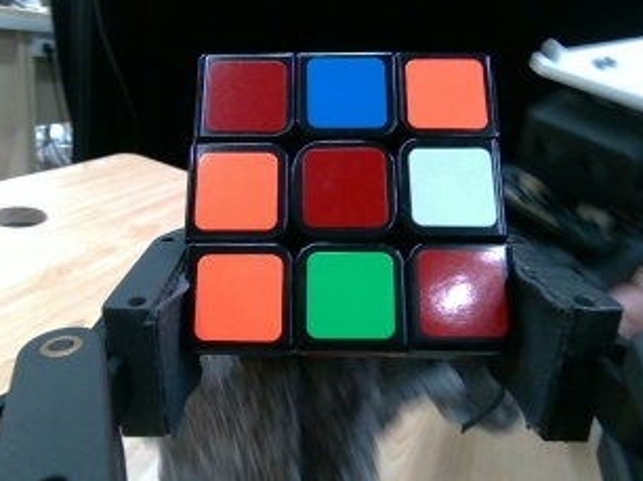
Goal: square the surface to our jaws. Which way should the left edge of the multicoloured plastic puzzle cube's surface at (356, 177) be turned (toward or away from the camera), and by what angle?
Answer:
Turn it toward the camera by 3 degrees
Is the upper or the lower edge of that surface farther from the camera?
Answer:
The upper edge
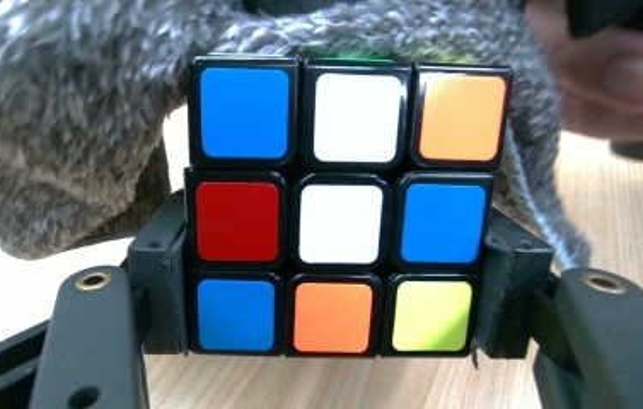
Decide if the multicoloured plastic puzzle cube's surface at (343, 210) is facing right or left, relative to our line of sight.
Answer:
Right
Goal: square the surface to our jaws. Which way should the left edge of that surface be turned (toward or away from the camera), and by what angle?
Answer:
Turn it toward the camera by 1 degree
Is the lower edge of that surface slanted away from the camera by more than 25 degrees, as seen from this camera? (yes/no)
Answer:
No
